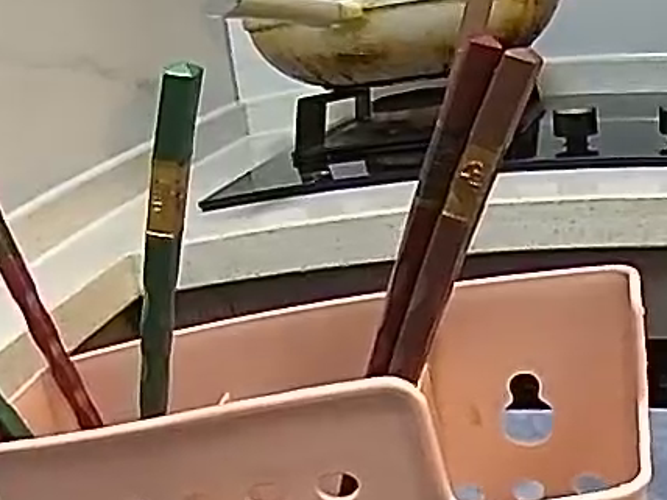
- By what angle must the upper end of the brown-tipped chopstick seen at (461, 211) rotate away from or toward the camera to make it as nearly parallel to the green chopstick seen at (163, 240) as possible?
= turn it toward the camera by 6°
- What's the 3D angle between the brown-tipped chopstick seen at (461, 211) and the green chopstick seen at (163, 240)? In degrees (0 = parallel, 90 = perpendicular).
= 8°
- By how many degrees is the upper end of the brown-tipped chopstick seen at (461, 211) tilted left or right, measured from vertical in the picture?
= right by 21°
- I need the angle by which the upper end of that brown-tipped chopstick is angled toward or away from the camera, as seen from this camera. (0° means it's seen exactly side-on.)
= toward the camera by 18°
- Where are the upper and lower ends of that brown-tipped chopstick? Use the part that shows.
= (528, 48) and (401, 378)
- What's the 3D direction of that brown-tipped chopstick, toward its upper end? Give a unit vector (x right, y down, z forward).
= (0.24, -0.90, -0.37)
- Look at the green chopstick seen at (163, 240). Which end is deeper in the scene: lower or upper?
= the lower end
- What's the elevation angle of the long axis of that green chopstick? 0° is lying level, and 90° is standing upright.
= 65°
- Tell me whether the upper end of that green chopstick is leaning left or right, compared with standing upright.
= right
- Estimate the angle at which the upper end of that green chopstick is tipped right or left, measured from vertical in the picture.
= right by 5°
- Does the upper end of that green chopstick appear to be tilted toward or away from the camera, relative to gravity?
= toward the camera
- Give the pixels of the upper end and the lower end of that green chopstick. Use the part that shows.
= (183, 64) and (154, 417)
